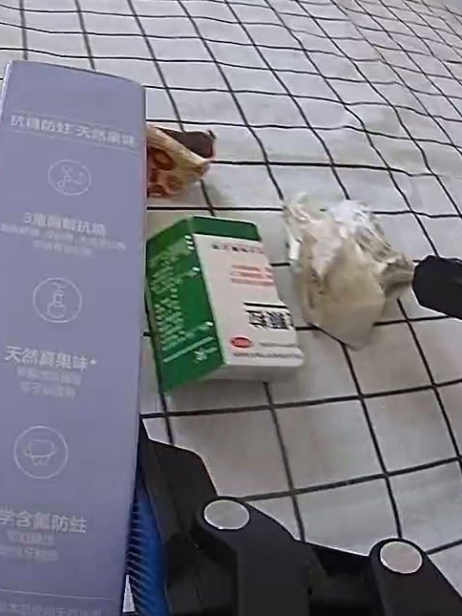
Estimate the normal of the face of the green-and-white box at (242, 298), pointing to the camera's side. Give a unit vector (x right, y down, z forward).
[0.41, -0.58, -0.71]
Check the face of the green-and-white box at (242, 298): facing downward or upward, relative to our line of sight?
up
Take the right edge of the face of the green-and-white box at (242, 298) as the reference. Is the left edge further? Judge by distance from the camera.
nope
